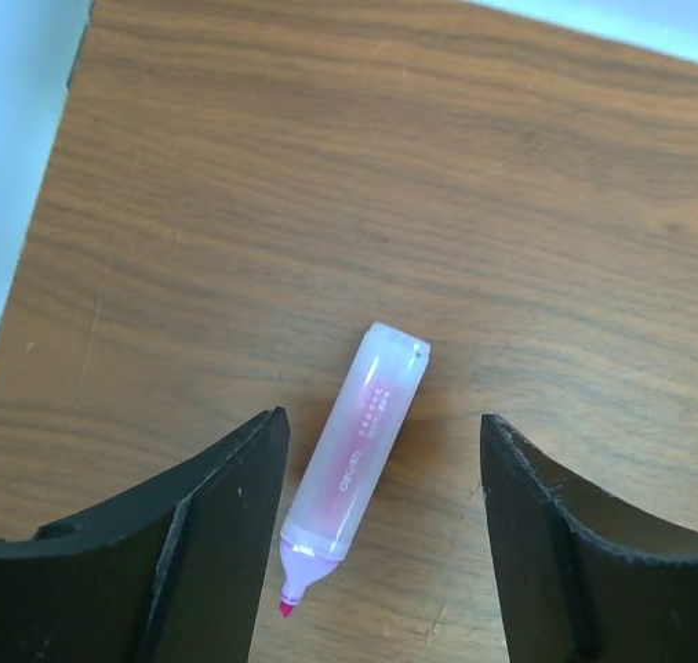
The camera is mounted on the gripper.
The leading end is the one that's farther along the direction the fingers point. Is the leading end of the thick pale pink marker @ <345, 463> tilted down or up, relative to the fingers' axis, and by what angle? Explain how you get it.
Ends: upper <401, 330>; lower <281, 614>
Axis, lower to upper (right, down, forward): x=0.40, y=-0.92, z=0.05
Fingers: x=0.07, y=-0.74, z=0.67
Result: 37° up

